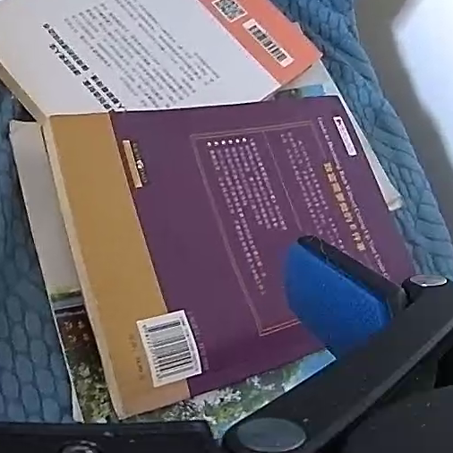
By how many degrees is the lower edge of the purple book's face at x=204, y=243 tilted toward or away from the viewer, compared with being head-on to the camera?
Toward by 22°
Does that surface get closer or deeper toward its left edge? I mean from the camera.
Closer
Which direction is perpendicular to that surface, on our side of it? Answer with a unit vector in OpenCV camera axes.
(0.50, -0.35, -0.79)
